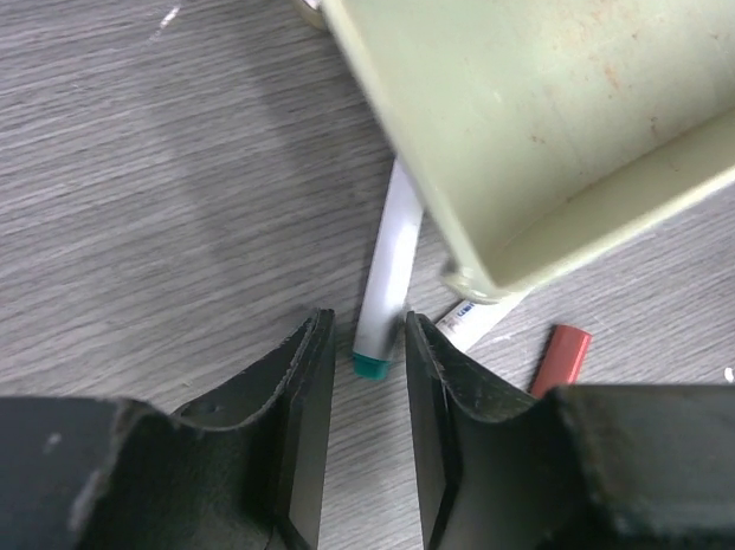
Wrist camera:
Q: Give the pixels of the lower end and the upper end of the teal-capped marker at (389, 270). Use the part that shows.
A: (366, 378) and (413, 163)
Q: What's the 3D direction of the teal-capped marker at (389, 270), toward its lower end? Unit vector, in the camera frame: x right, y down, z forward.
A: x=-0.22, y=0.98, z=-0.04
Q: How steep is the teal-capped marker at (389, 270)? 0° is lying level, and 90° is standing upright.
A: 1°
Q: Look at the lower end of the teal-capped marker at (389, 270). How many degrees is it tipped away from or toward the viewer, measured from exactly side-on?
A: toward the viewer by 3°
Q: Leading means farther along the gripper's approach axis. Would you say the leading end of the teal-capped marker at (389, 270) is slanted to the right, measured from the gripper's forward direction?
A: yes
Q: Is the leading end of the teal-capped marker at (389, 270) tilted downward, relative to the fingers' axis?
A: no
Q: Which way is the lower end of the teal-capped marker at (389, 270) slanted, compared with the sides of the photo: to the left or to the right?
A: to the left
